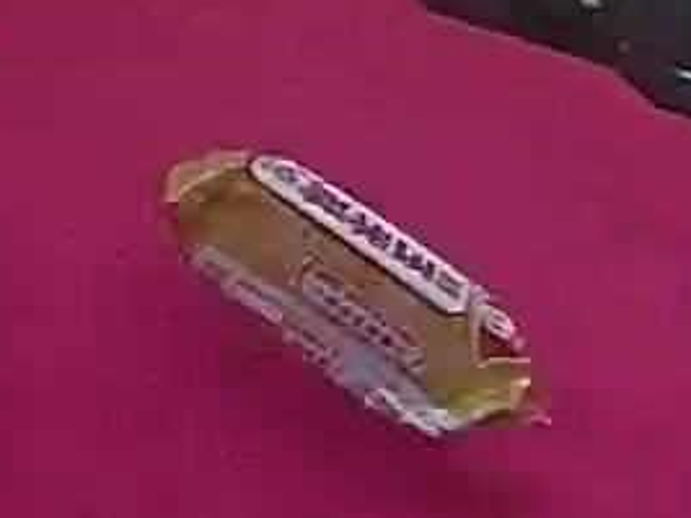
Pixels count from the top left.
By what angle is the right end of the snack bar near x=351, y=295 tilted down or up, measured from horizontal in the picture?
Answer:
36° down
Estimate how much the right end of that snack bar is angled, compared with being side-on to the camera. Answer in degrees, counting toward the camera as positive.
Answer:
5
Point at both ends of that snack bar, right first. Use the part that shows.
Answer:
x=526, y=427 and x=171, y=167
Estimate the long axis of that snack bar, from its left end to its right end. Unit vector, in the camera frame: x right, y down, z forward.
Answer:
x=0.82, y=0.56, z=-0.10
